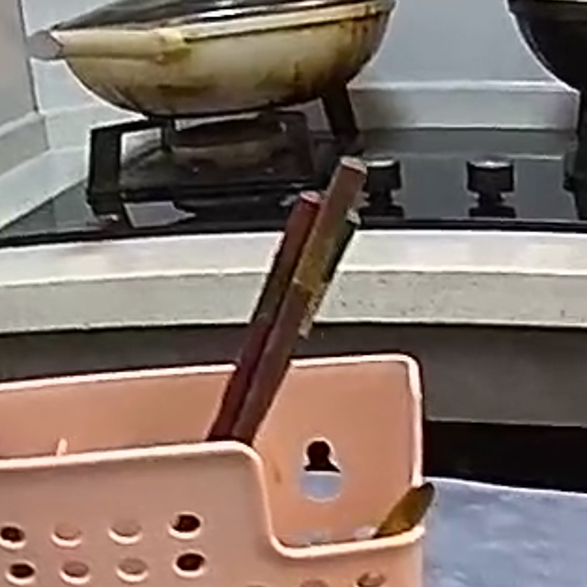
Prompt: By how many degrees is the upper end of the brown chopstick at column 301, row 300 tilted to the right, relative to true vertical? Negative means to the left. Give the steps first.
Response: Ends: upper column 362, row 160; lower column 242, row 441
Axis, lower to upper (right, down, forward): [0.34, -0.84, -0.42]
Up: [-0.08, -0.95, -0.30]
Result: 25

